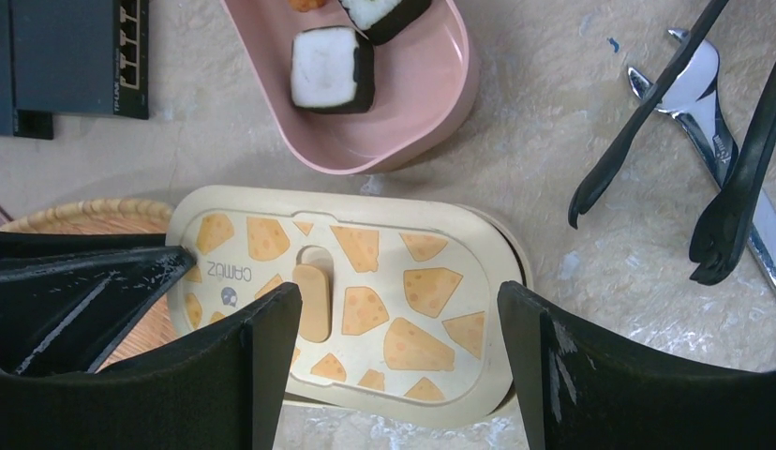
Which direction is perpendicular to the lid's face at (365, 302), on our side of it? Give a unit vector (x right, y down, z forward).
x=-0.33, y=0.10, z=-0.94
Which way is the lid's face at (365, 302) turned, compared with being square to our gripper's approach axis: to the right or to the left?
Left
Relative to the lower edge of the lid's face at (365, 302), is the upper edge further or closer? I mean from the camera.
Closer
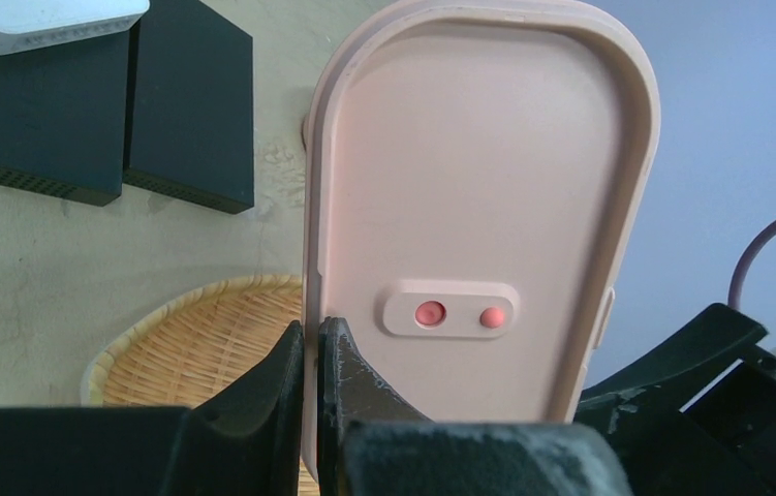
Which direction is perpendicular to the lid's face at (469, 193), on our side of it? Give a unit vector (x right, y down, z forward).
x=0.17, y=0.35, z=-0.92
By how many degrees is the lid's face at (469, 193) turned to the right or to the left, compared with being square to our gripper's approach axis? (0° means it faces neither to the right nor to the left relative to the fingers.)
Right by 5 degrees
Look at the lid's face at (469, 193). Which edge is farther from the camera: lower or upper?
Lower
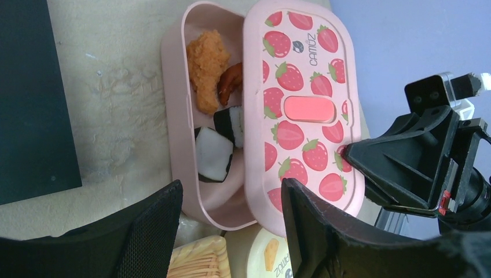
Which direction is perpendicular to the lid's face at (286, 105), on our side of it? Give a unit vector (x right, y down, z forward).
x=0.33, y=-0.16, z=-0.93
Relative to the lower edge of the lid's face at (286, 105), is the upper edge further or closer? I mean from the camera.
Further
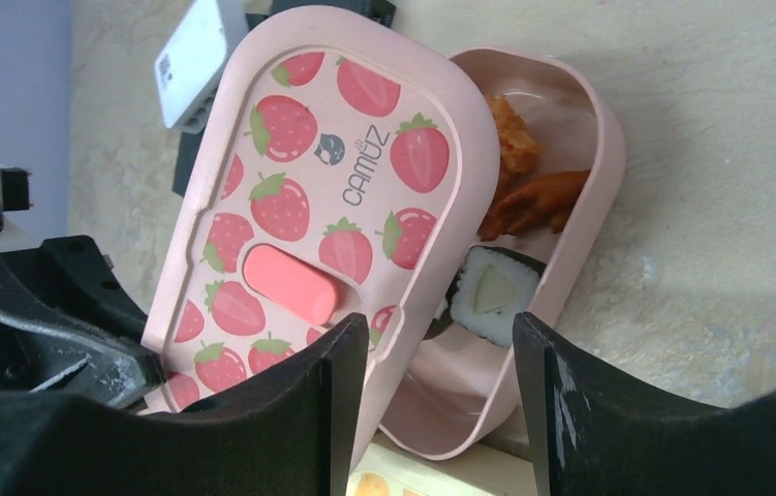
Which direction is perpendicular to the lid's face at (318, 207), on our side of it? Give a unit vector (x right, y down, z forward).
x=-0.33, y=0.20, z=-0.92
